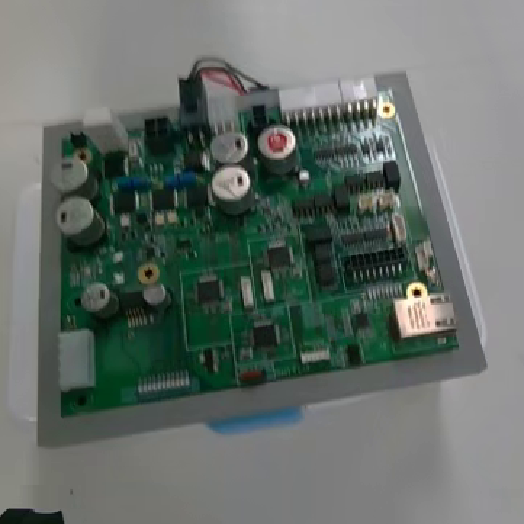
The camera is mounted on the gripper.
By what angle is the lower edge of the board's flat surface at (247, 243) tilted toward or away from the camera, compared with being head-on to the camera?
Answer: Toward by 22°
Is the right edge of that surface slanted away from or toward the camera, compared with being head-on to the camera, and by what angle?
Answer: Toward by 9°
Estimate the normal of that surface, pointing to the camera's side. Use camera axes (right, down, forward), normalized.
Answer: [-0.12, -0.35, -0.93]
